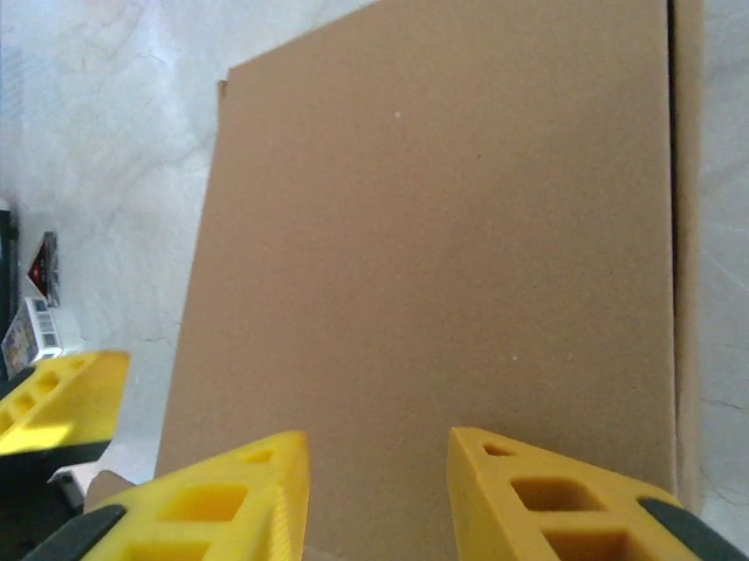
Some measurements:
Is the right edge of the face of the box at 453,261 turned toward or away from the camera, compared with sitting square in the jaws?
Toward.

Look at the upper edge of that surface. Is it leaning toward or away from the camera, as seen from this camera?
Away.

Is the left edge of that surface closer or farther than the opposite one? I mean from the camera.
Farther.

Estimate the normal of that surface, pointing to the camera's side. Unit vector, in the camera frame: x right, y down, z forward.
(-0.55, -0.17, -0.82)

